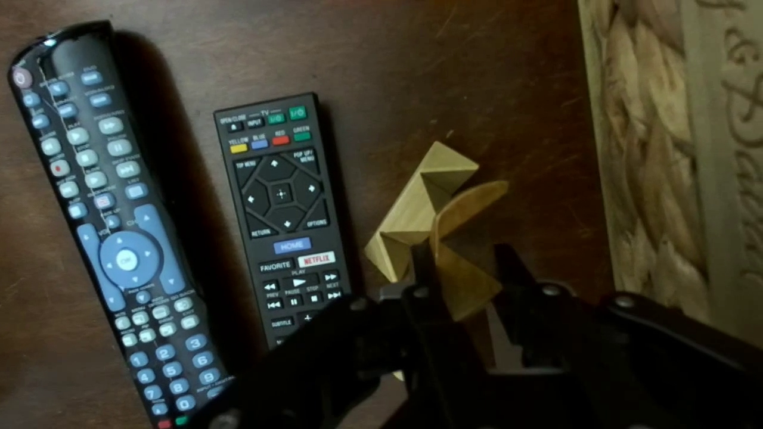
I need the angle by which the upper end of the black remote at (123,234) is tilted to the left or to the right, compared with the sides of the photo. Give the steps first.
Ends: upper (42,25); lower (194,418)
Result: 21 deg to the left
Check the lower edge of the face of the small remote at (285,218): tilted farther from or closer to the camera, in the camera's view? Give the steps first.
Normal (right, down, forward): [-0.02, 0.15, -0.99]
Result: farther from the camera
